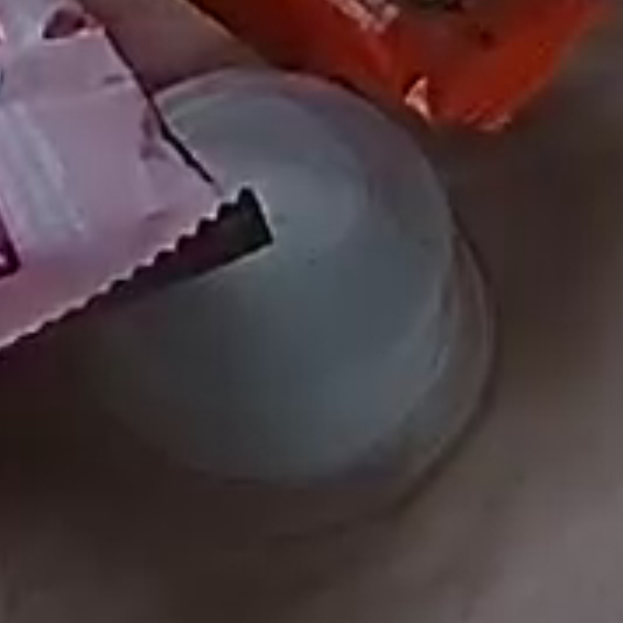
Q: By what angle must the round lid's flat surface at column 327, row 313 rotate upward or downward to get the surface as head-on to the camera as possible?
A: turn it up by 7 deg
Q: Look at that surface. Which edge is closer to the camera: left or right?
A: left
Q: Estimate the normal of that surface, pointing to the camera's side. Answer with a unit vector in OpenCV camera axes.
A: x=0.38, y=0.12, z=-0.92
